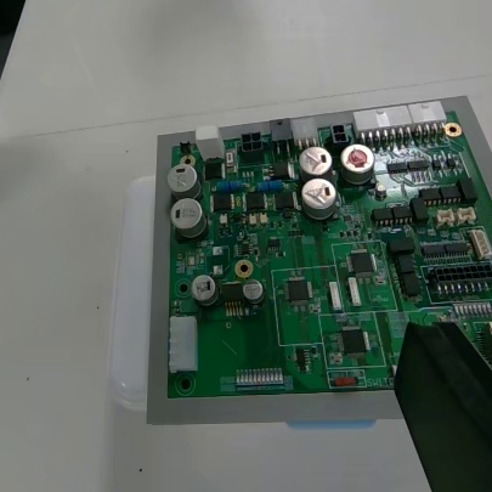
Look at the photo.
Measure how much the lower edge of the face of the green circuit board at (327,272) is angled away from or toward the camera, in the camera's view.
16 degrees toward
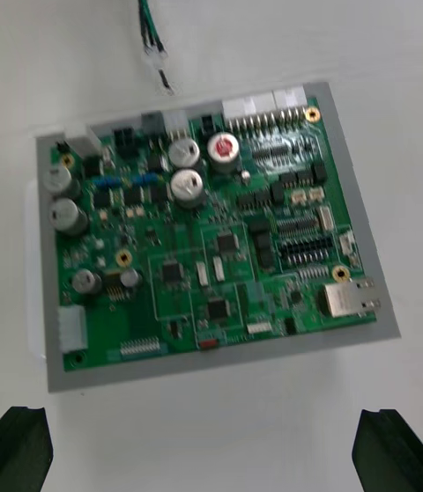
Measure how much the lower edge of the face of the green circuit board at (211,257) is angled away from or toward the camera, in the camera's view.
10 degrees toward
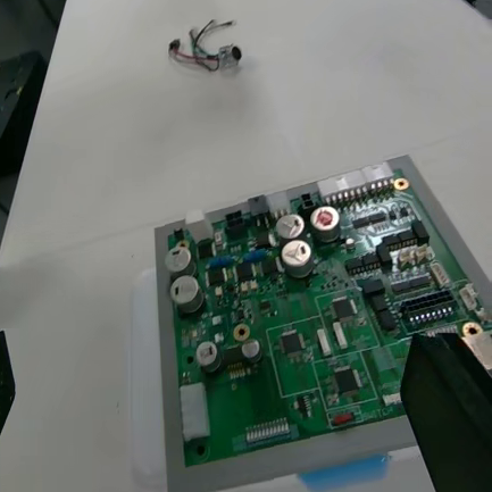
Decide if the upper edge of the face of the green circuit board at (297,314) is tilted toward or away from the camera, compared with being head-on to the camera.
away
